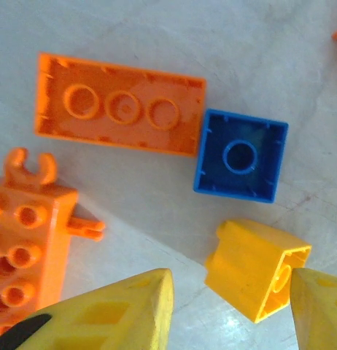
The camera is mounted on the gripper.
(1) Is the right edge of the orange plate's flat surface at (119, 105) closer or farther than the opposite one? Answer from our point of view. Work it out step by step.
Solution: Normal (right, down, forward): (-0.09, 0.20, -0.97)
Result: Closer
